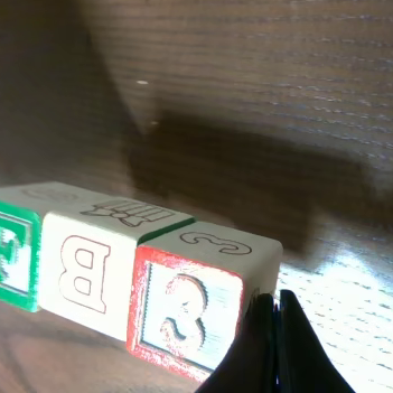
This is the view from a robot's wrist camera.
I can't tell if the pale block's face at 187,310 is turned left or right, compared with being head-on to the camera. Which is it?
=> Left.
